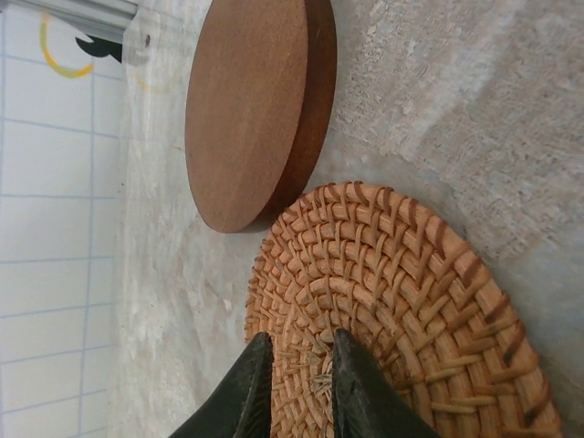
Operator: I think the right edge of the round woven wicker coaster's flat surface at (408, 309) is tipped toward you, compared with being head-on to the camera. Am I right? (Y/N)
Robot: Y
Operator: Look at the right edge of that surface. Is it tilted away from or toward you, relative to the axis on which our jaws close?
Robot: toward me
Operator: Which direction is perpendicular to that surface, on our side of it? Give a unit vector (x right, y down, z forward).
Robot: (-0.82, -0.01, -0.57)
